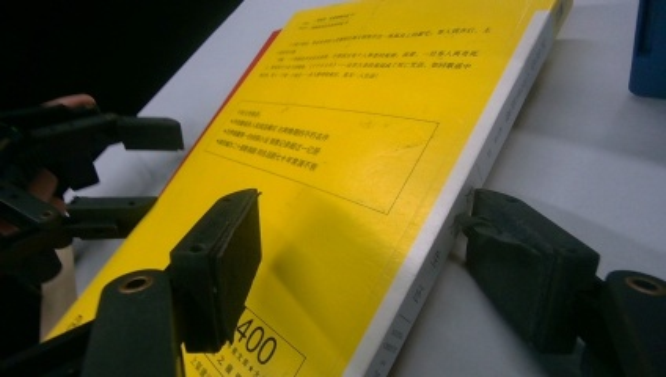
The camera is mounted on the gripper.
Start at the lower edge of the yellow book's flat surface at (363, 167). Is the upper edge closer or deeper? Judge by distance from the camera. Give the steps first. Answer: Normal (right, down, forward): [-0.49, -0.48, -0.72]
Result: Deeper
